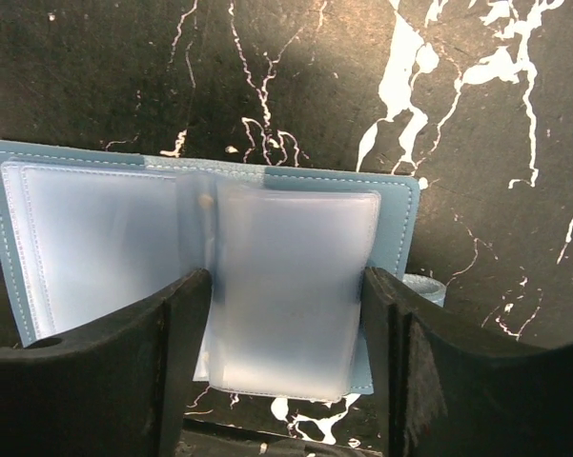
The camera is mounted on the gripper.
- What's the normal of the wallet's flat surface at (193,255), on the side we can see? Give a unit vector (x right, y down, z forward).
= [-0.08, 0.31, -0.95]
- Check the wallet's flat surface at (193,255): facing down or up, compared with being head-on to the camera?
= down
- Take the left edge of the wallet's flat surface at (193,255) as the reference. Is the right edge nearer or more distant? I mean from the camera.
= nearer
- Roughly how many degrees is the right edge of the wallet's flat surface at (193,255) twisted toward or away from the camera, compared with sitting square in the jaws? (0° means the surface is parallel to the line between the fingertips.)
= 4° toward
